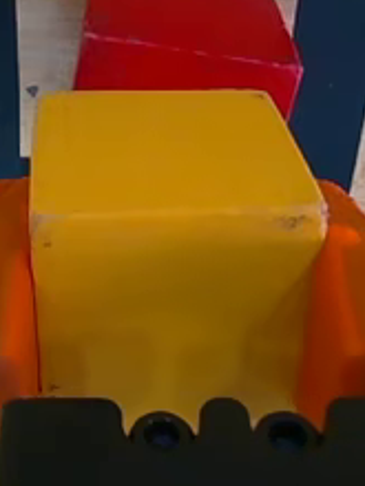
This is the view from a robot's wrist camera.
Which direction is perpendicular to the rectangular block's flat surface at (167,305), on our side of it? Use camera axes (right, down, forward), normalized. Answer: [0.09, 0.56, -0.83]
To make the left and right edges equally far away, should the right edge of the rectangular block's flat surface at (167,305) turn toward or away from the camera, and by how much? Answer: turn it 5 deg toward the camera
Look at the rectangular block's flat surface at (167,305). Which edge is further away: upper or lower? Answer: the lower edge
